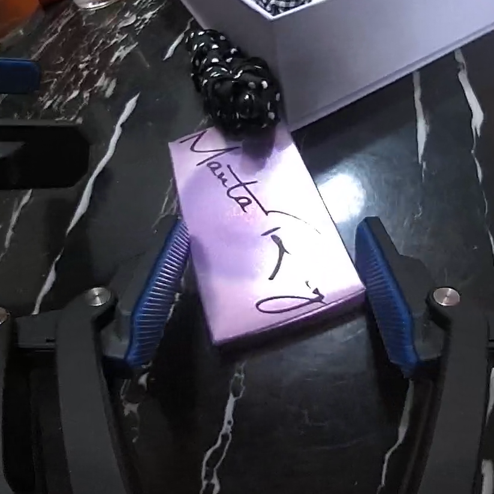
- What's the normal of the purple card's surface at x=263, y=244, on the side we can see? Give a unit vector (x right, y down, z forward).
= x=-0.20, y=-0.38, z=-0.90
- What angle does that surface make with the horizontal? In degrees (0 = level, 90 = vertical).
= 1 degree
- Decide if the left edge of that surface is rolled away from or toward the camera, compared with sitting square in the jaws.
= Away
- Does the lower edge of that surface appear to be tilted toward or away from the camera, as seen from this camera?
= Toward
